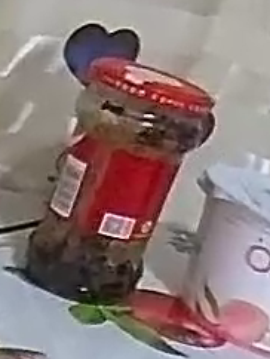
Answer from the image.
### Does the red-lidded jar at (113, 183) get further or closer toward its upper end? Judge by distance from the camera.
closer

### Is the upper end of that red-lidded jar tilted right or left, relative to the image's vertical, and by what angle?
right by 22 degrees

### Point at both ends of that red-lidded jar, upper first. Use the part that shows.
(161, 70) and (68, 297)

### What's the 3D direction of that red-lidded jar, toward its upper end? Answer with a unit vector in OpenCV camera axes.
(0.35, -0.90, -0.27)

